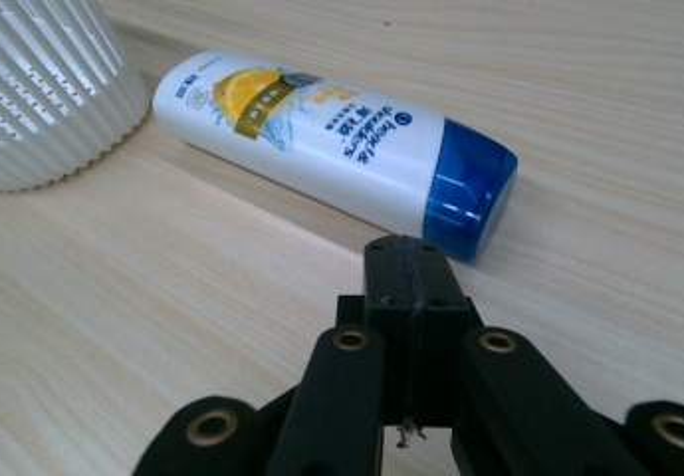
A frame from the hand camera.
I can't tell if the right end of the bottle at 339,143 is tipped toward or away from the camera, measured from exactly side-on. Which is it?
toward the camera
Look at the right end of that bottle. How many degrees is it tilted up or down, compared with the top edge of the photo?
down by 21 deg
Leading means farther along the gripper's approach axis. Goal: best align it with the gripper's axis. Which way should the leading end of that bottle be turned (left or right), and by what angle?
turn it right by 61 deg
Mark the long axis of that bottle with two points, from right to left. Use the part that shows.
503,207 and 160,74
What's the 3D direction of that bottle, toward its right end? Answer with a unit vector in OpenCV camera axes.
[0.83, 0.40, -0.39]
